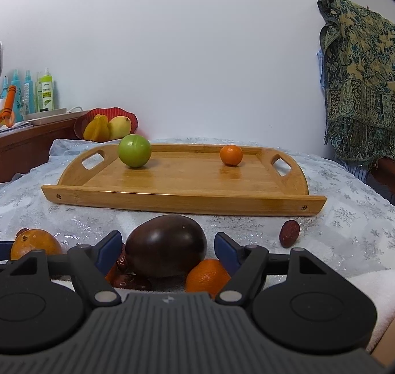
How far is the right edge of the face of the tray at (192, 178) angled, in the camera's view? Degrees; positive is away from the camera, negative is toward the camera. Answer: 2
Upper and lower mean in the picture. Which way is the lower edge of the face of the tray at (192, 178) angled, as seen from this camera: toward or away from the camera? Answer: toward
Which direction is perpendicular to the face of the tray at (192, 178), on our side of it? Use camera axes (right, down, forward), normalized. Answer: x=0.02, y=-0.92, z=-0.39
